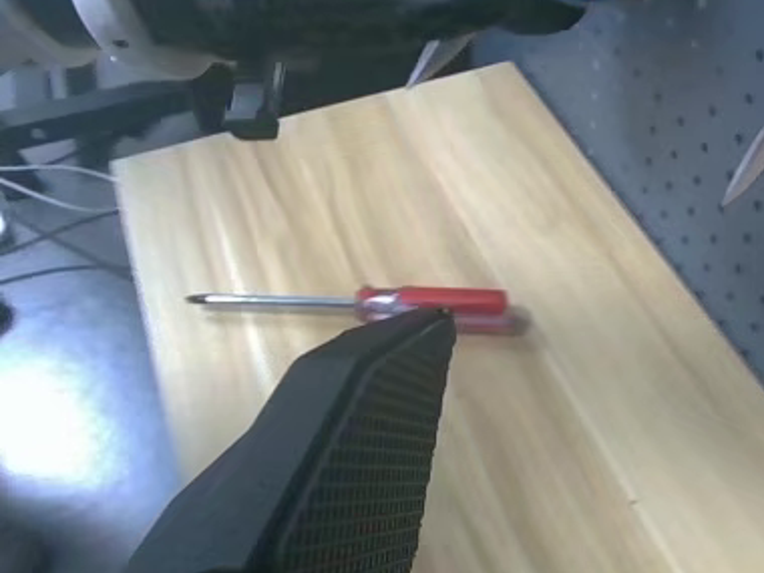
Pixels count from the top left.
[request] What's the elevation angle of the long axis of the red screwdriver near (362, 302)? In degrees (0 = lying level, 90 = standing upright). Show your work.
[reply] Ends: right (518, 302); left (187, 301)
Axis, left to right (right, down, forward): (0.95, 0.01, -0.32)
Up: (-0.14, -0.66, -0.74)
Result: 6 degrees
